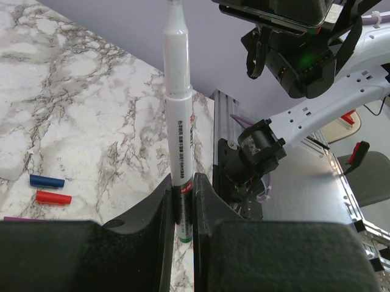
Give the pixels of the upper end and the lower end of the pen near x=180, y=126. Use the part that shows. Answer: x=175, y=0 and x=185, y=242
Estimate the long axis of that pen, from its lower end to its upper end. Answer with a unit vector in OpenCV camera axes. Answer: (0.00, -0.82, -0.57)
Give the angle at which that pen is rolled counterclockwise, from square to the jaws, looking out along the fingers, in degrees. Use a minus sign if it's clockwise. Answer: 0
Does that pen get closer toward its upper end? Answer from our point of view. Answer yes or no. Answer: yes
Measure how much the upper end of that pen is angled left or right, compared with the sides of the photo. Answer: left by 2°
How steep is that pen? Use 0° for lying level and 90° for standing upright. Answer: 57°
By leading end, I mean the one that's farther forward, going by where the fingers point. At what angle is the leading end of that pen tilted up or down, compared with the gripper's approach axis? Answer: up by 75°
